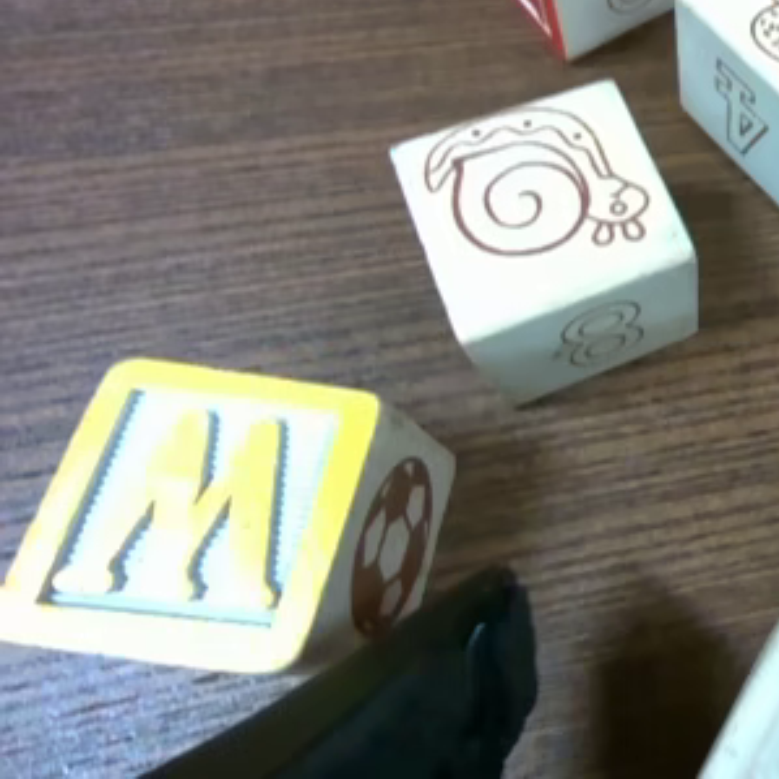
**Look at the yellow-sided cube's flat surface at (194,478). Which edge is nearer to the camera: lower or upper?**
The lower edge.

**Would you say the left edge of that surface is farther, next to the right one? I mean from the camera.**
Yes.

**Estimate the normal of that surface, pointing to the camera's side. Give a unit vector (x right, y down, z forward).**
[-0.30, -0.31, -0.90]

